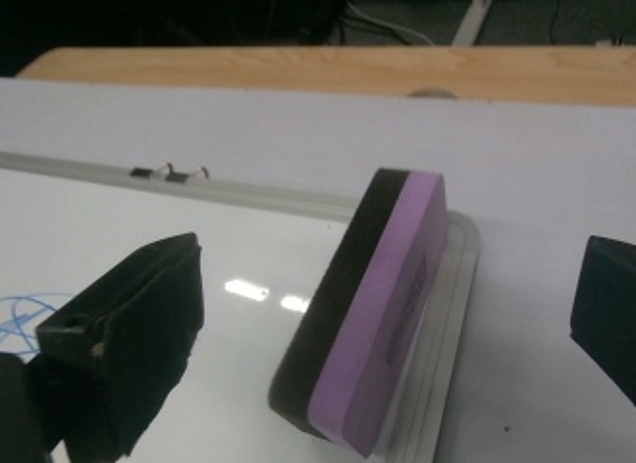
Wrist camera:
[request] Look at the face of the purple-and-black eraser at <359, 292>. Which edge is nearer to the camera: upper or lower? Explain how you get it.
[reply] Normal (right, down, forward): [-0.27, -0.58, -0.77]
Result: lower
